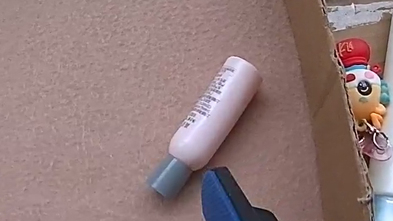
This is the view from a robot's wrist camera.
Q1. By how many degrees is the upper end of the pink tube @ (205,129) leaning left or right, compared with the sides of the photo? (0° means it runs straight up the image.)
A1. 36 deg right.

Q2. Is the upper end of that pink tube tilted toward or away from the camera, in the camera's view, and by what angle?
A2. 5 deg away from the camera.

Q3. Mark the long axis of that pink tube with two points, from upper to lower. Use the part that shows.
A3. (251,63) and (156,194)

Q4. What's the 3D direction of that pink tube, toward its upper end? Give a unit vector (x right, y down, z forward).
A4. x=0.58, y=-0.80, z=0.11

